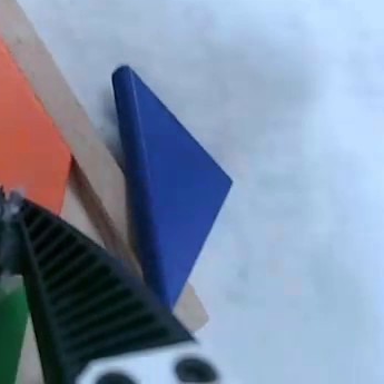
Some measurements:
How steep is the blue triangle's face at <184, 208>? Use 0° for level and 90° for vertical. 12°
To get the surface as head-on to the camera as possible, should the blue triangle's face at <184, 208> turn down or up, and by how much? turn it 7° up
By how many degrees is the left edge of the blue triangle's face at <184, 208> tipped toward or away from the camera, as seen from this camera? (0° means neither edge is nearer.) 39° toward
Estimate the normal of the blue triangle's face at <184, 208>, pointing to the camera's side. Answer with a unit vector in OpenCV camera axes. x=0.64, y=0.07, z=-0.77
